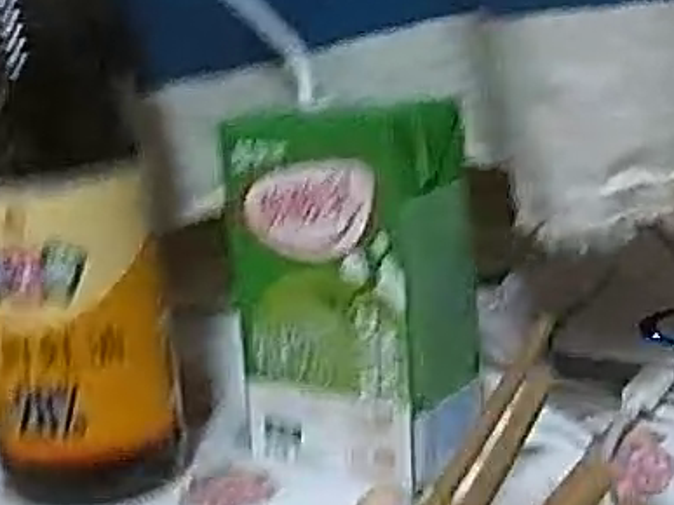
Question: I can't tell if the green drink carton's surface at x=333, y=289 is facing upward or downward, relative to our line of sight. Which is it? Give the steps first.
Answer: Normal (right, down, forward): (-0.58, 0.22, -0.79)
Result: down

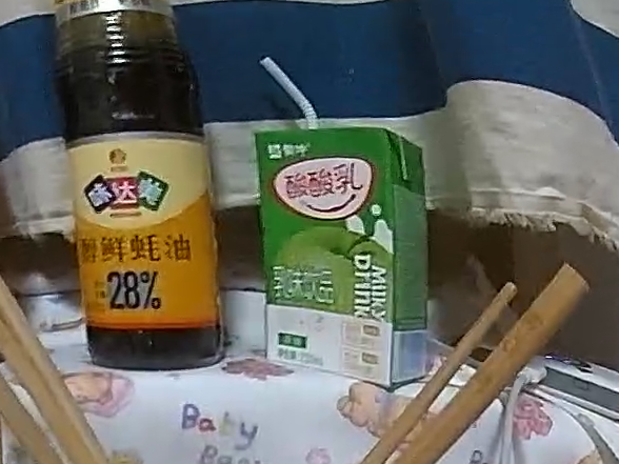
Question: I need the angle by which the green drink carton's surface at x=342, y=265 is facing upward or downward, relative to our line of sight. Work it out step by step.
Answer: Normal (right, down, forward): (-0.51, -0.06, -0.86)
Result: 2 deg up

